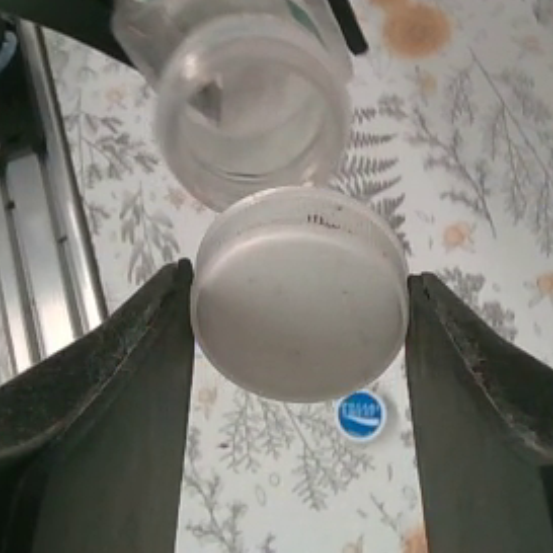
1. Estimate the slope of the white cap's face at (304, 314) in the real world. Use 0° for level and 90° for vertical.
51°
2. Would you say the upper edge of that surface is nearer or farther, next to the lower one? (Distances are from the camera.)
nearer
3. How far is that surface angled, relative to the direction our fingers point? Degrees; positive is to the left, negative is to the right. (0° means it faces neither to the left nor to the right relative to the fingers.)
-1
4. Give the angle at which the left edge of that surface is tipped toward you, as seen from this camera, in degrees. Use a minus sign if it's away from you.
0
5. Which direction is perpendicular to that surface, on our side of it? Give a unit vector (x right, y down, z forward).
(-0.02, 0.54, -0.84)
